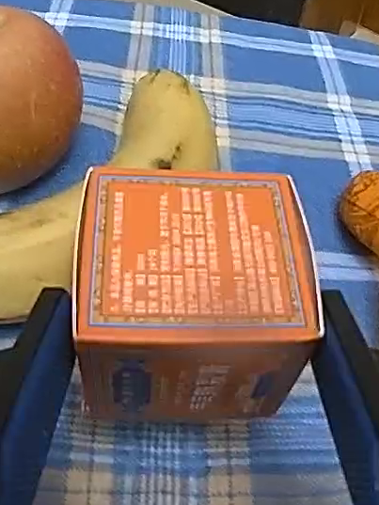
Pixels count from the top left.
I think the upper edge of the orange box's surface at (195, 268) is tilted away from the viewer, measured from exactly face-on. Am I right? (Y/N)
Y
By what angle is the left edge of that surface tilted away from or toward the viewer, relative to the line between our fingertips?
Toward the viewer by 5 degrees
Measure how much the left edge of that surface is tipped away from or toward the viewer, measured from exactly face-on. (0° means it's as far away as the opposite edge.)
Toward the viewer by 7 degrees
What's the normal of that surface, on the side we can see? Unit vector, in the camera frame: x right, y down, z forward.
x=0.10, y=-0.57, z=-0.82
